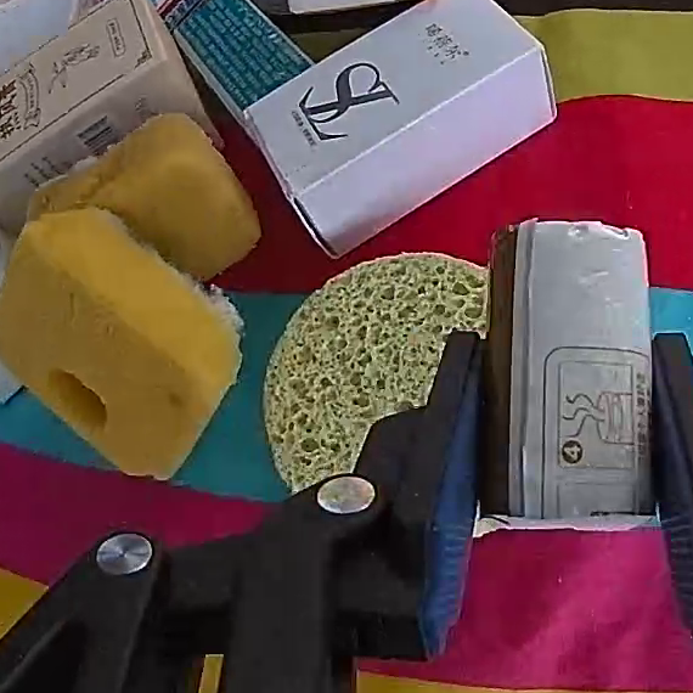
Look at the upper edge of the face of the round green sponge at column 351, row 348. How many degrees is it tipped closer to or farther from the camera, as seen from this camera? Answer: farther from the camera by 19°
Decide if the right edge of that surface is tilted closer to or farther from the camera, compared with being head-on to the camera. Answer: closer to the camera
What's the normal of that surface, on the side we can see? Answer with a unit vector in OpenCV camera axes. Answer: (-0.34, -0.32, -0.89)
